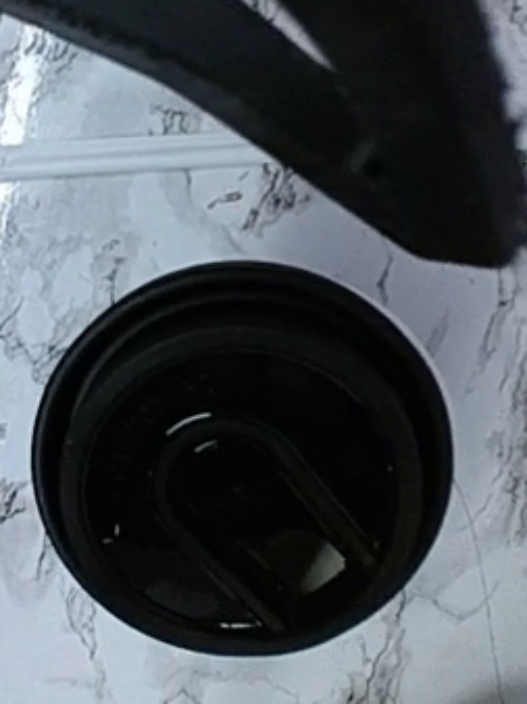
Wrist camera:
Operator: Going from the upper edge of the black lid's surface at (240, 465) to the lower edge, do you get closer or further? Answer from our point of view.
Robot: Further
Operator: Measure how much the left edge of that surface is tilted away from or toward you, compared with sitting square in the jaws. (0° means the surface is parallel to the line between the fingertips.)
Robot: 2 degrees away
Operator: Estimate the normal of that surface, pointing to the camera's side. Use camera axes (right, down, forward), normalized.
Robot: (0.01, 0.17, -0.98)
